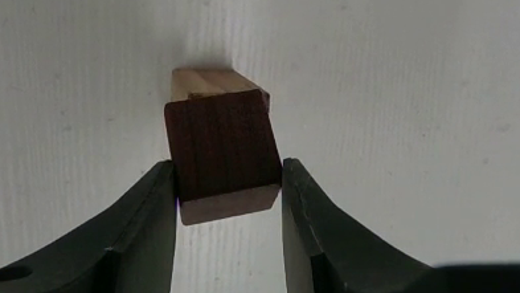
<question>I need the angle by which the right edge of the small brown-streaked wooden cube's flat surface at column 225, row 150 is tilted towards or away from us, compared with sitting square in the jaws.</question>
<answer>away by 6 deg</answer>
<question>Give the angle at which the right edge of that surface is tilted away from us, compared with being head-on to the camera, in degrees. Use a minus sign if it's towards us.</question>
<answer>3</answer>
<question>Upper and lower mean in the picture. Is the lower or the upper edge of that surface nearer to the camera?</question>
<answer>lower</answer>
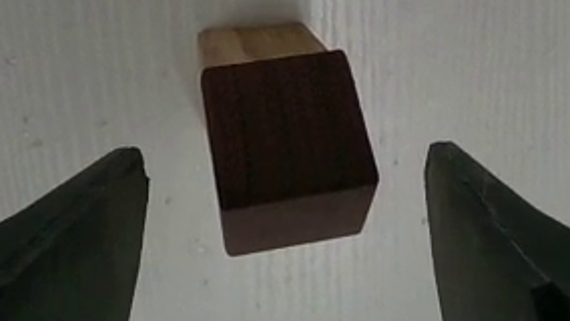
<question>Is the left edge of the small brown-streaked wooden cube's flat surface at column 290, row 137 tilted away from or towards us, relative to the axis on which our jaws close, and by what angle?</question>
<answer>towards by 4 deg</answer>
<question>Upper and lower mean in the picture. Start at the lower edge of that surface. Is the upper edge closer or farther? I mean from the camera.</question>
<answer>farther</answer>
